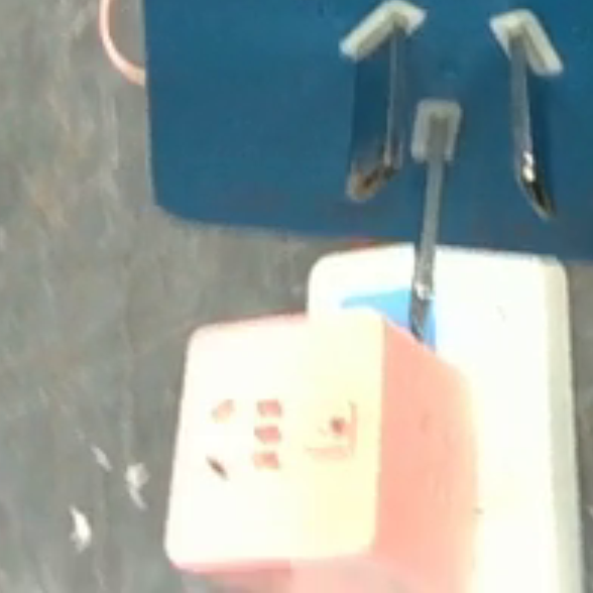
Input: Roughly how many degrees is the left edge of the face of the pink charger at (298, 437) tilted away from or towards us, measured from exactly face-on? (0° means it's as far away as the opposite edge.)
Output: away by 31°
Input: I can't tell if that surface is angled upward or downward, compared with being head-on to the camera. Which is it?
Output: up
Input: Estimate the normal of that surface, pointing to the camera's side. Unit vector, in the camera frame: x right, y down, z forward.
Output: (-0.49, -0.35, -0.80)
